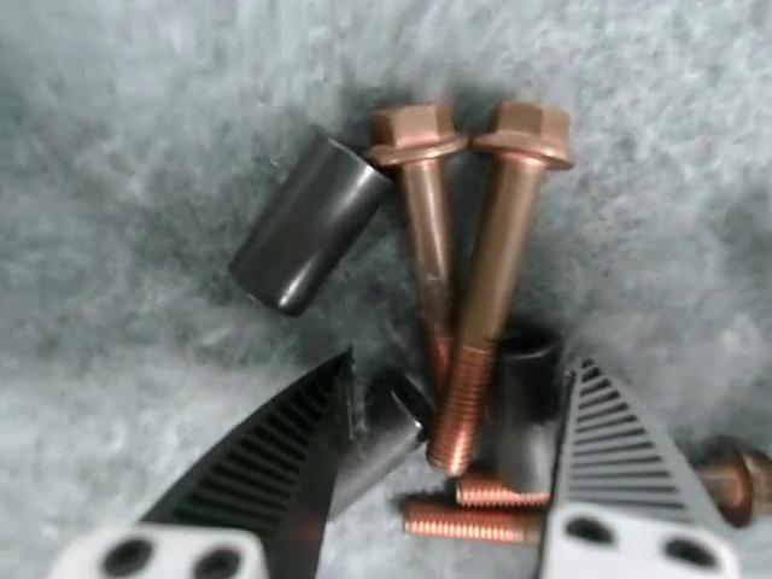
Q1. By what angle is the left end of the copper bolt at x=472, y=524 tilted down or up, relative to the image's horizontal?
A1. Up by 4°

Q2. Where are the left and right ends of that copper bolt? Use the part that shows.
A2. x=403, y=519 and x=543, y=529

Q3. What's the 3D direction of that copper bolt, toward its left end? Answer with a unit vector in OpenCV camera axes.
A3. [-1.00, -0.03, 0.09]

